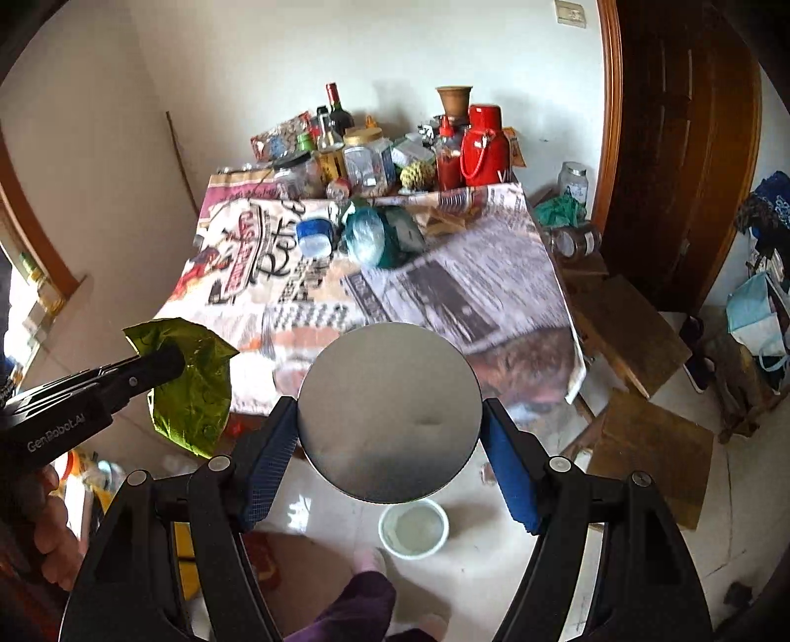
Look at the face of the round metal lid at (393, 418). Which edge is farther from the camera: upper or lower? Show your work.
Normal (right, down, forward): x=-0.04, y=-0.45, z=-0.89
Result: the upper edge
